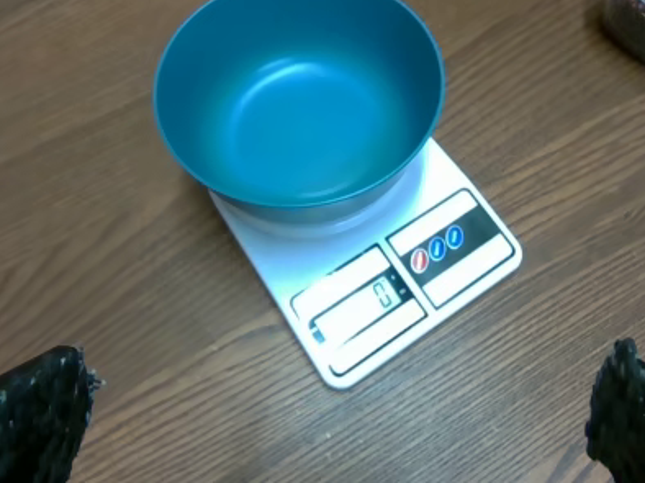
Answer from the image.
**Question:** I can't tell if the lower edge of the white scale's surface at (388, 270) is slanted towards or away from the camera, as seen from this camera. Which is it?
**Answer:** towards

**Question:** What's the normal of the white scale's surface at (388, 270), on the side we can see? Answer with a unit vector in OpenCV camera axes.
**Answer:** (0.00, -0.28, -0.96)

